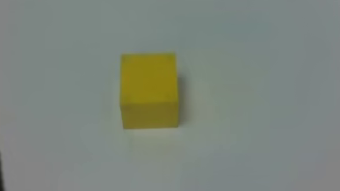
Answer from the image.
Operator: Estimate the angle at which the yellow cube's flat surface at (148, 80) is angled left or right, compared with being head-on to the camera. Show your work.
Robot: Normal (right, down, forward): x=0.00, y=-0.51, z=-0.86
Result: 2 deg left.
